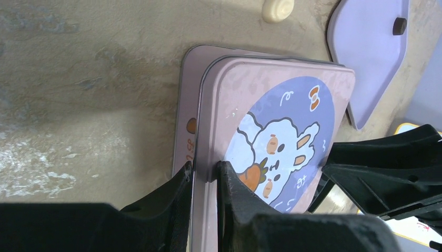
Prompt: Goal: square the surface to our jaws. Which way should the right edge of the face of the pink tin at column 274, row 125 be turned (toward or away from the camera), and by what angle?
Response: Turn it toward the camera by 37 degrees

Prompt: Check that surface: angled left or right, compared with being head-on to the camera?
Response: Right

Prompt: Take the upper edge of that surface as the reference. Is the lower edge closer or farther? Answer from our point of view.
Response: Farther

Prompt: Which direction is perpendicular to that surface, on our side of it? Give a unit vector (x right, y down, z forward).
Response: (0.61, 0.35, -0.71)

